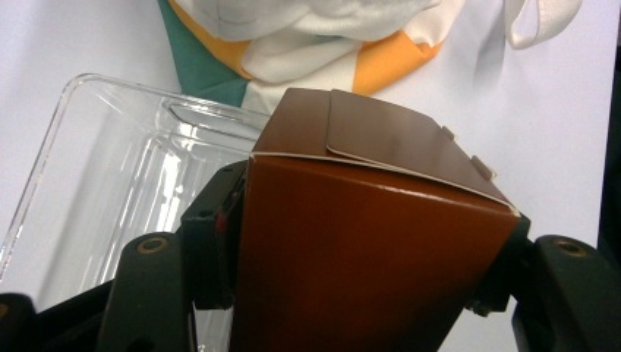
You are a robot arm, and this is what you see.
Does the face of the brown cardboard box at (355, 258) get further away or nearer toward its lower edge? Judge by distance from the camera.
Further away

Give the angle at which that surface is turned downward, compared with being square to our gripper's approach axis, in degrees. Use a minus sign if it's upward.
7

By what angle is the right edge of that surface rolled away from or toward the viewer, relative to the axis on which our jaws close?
3° toward

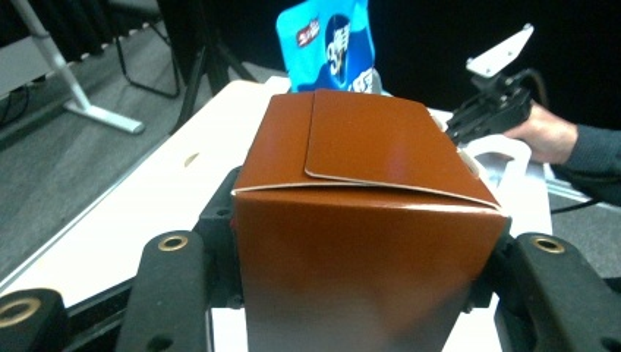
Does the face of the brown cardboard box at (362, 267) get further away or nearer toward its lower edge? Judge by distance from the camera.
Further away

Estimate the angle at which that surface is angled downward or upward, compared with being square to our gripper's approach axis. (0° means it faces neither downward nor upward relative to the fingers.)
13° down

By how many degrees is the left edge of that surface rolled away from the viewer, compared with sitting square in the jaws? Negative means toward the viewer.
1

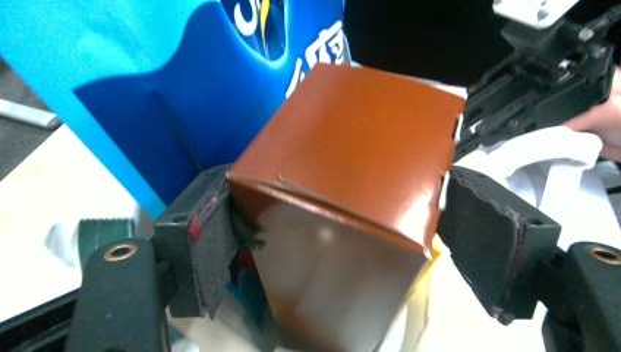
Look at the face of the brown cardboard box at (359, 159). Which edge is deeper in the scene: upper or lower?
Upper

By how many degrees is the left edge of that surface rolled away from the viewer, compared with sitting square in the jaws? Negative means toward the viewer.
1

